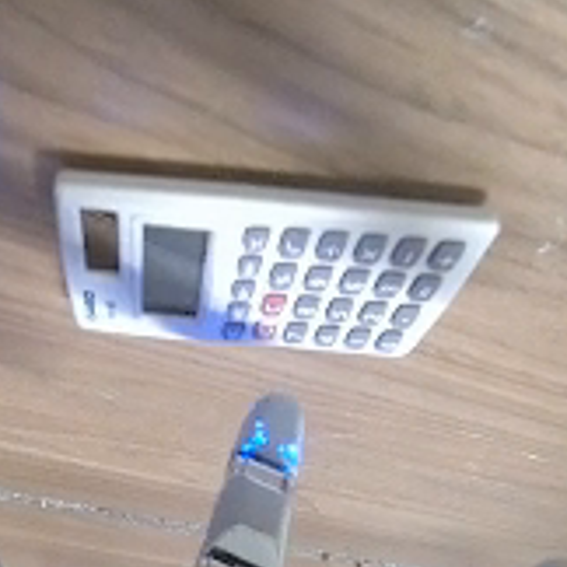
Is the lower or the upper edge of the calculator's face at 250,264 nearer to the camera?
upper
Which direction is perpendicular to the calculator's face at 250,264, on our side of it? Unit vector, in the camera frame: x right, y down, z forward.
x=0.00, y=0.84, z=-0.54
